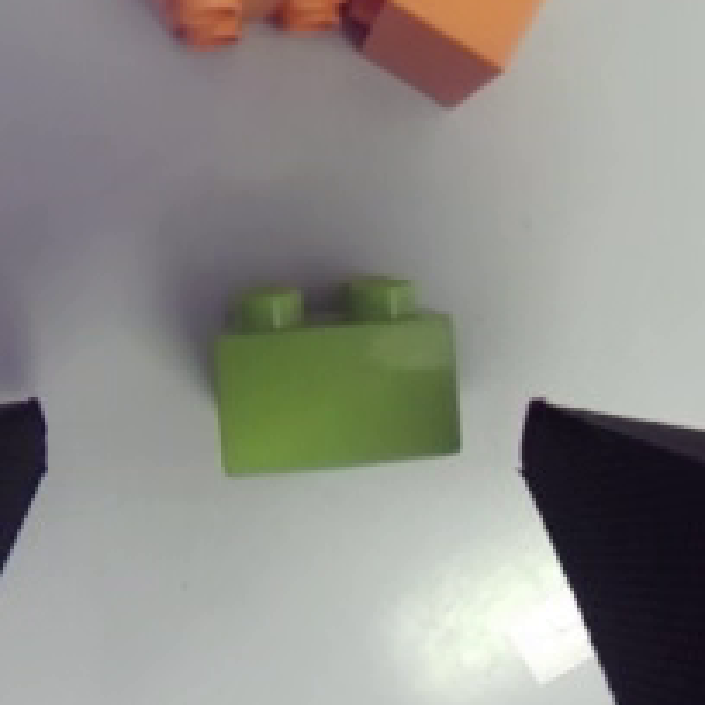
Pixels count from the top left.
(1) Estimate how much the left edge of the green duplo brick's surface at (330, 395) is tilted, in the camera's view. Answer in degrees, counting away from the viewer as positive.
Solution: -5
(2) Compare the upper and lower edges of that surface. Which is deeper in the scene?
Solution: Lower.
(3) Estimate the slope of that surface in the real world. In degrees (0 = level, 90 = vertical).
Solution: 0°.
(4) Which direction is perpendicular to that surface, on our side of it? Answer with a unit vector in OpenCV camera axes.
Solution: [0.12, 0.13, -0.98]
